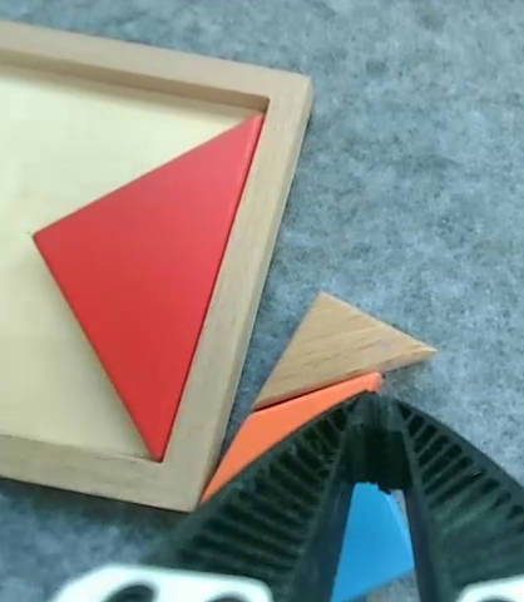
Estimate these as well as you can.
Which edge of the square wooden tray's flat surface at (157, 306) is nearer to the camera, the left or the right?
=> Right.
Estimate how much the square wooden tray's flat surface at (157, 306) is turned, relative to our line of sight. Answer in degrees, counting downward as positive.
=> -16
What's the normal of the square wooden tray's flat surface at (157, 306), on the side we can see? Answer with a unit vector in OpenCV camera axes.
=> [-0.21, -0.26, -0.94]
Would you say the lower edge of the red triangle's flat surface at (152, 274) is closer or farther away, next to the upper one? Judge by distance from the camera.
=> Closer.
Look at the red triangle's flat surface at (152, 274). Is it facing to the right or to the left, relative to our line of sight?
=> Left.
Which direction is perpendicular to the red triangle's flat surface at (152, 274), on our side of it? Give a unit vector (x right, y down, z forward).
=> [-0.20, -0.26, -0.94]
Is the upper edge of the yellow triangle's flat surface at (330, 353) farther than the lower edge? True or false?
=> True.
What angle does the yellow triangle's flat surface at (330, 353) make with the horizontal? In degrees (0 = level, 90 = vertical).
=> 3°.
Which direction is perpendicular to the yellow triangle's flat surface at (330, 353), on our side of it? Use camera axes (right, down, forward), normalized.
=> [-0.24, -0.28, -0.93]
